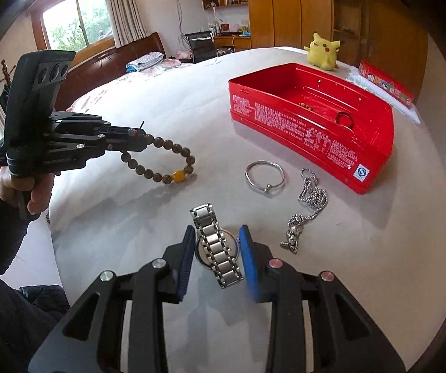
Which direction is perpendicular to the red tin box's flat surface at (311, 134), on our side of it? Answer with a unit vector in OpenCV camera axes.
x=-0.73, y=0.57, z=-0.38
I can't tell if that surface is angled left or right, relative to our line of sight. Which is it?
Left
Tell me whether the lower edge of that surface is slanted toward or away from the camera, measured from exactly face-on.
Away from the camera
